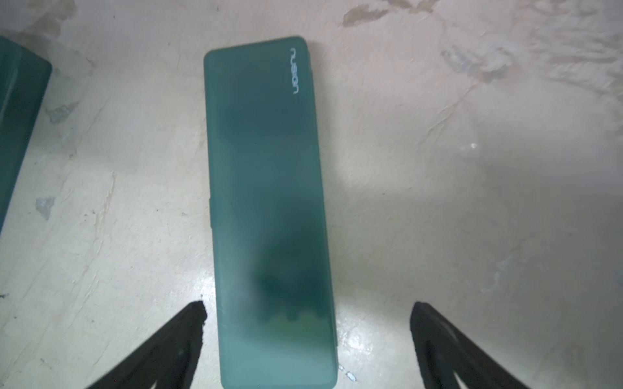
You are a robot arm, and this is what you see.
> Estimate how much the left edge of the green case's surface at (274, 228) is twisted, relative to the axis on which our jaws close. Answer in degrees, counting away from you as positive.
5
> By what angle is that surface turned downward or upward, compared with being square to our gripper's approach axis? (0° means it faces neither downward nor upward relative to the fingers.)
upward by 30 degrees
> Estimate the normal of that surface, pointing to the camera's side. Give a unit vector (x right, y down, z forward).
x=-0.07, y=-0.06, z=-1.00
